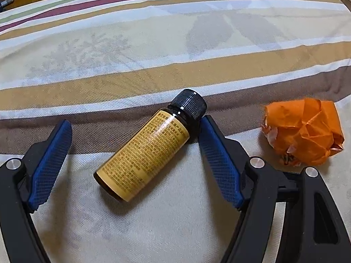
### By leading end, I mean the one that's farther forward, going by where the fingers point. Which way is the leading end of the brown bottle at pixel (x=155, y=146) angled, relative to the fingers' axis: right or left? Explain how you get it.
Ends: right (x=202, y=97); left (x=106, y=191)
Axis, left to right (right, down, forward): (0.63, -0.67, 0.39)
Fingers: (-0.19, -0.54, 0.82)
Result: right

